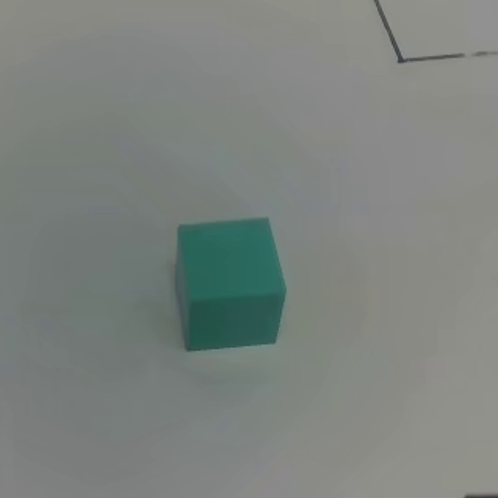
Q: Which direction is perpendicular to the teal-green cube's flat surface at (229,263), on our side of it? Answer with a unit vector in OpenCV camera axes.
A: (0.06, -0.62, -0.78)
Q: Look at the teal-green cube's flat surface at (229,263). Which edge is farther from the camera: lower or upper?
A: upper
